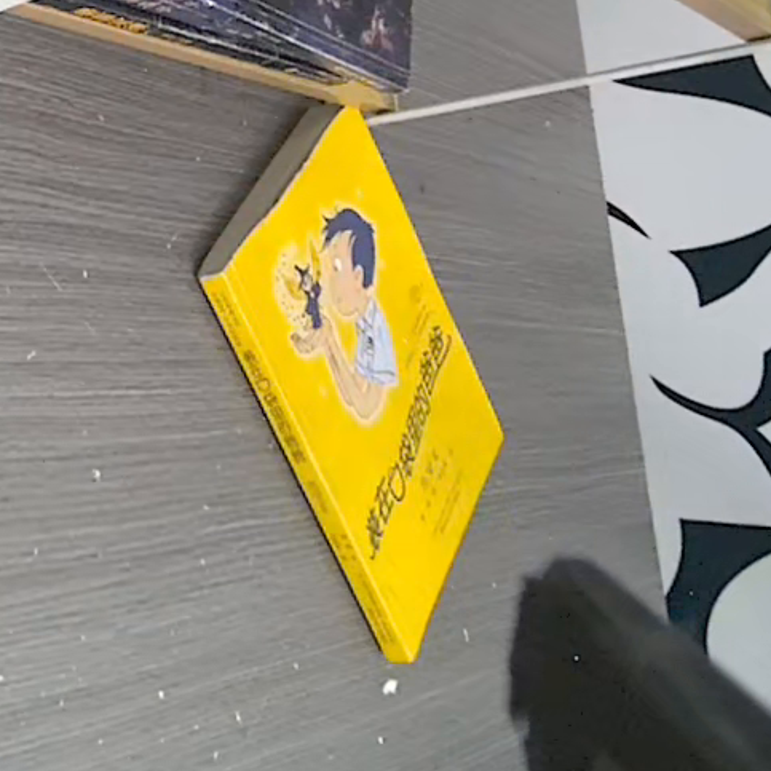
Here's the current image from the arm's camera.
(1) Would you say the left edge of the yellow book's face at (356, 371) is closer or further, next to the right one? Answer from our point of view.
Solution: Closer.
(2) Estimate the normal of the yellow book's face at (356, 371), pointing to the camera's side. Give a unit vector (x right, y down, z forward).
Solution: (0.85, -0.01, -0.52)
